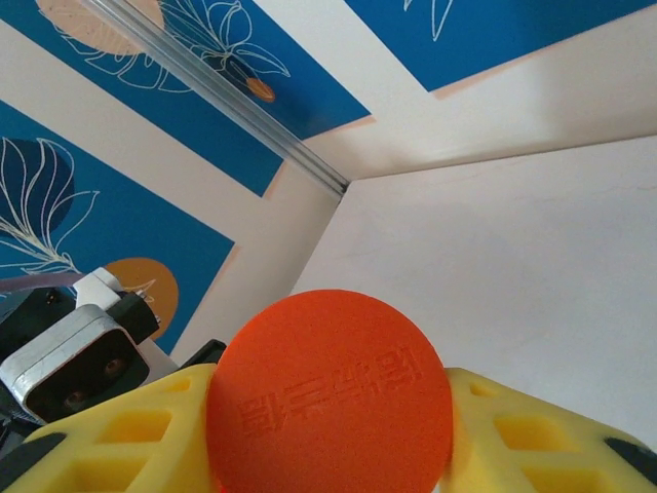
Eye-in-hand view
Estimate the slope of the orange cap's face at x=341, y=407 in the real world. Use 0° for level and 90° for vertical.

51 degrees

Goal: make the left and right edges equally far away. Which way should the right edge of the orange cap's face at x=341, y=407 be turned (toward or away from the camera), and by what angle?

turn it toward the camera by 2 degrees

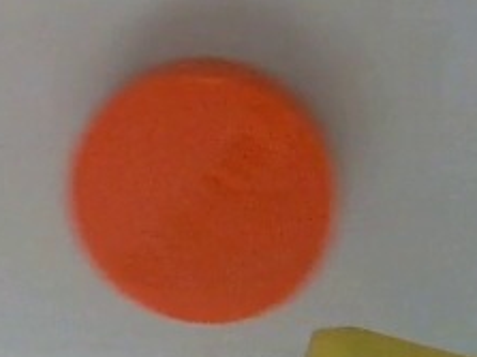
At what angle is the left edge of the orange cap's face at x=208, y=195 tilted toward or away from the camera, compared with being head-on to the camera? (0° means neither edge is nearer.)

away by 5 degrees

